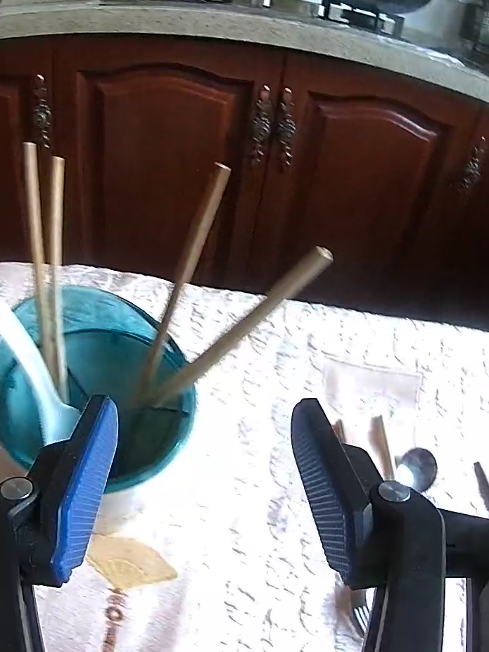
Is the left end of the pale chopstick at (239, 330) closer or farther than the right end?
Farther.

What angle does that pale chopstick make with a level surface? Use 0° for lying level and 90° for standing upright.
59 degrees.

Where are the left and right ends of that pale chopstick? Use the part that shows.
(149, 409) and (328, 251)

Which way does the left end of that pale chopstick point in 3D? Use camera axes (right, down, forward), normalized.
x=-0.64, y=0.57, z=0.51

